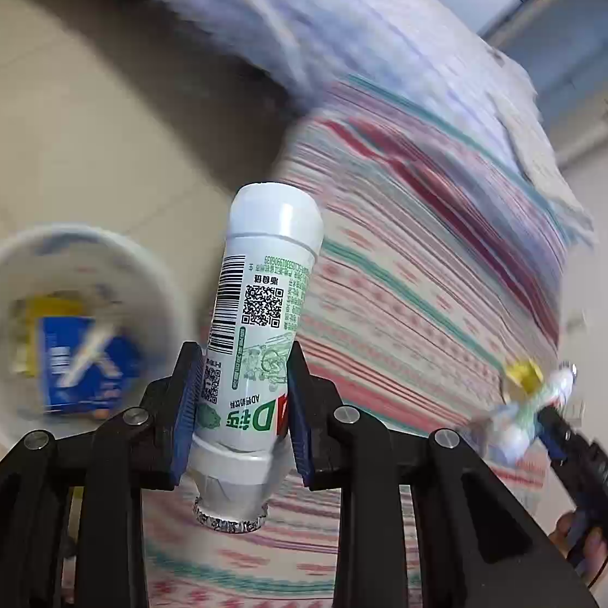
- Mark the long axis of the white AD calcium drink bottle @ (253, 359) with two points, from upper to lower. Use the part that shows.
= (275, 183) and (227, 531)
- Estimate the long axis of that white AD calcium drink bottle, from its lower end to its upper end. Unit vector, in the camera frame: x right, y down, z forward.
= x=0.10, y=-0.98, z=0.18
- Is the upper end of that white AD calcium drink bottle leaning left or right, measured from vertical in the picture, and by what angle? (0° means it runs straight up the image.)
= right by 8 deg
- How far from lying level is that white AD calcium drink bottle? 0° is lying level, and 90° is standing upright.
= 7 deg
